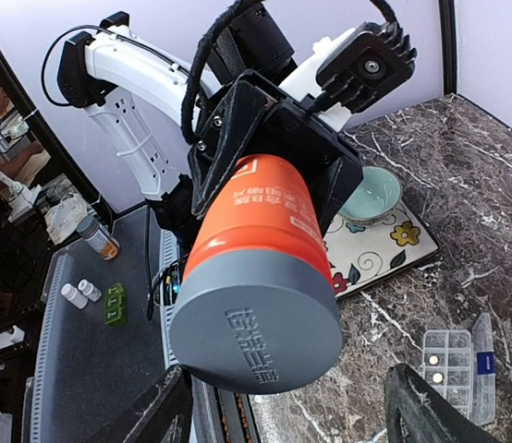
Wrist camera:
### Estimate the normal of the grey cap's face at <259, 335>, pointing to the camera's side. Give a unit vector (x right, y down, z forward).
(-0.03, 0.45, -0.89)

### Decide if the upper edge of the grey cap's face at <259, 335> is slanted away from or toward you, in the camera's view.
Toward me

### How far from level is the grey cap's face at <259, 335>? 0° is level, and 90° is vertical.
71 degrees

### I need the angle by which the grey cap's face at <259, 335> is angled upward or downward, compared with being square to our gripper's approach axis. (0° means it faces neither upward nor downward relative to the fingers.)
1 degree downward

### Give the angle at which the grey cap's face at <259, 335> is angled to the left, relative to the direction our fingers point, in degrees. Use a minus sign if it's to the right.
-3

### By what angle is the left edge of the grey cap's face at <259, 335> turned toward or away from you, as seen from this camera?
1 degree away from me

